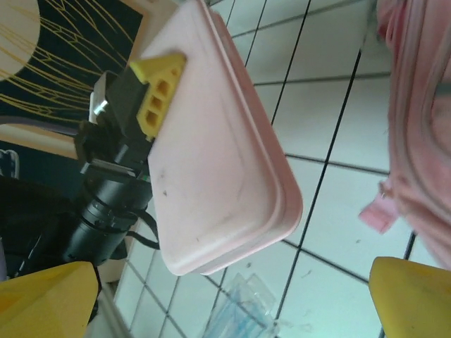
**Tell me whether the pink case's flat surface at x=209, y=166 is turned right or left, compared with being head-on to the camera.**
Left

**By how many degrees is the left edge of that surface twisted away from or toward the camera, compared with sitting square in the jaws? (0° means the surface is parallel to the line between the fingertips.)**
41° away

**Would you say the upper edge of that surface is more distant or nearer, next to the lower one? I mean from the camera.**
More distant

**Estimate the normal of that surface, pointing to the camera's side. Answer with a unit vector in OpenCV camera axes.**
(-0.68, -0.24, -0.70)

